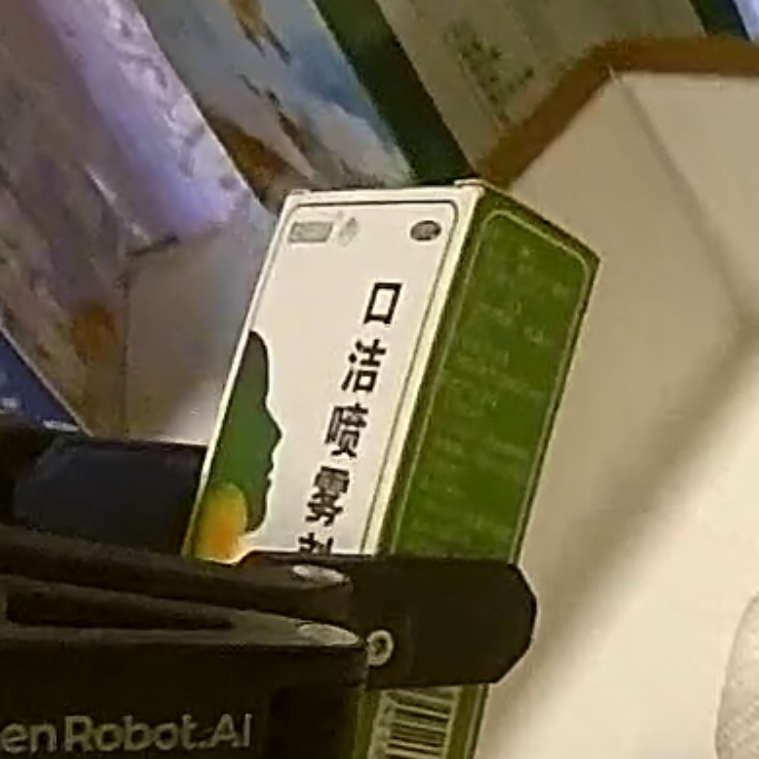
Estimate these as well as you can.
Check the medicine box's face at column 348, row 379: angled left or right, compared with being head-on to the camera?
Left.
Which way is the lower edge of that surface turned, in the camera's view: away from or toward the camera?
Toward.
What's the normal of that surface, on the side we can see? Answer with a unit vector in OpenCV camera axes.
x=-0.72, y=-0.30, z=-0.62
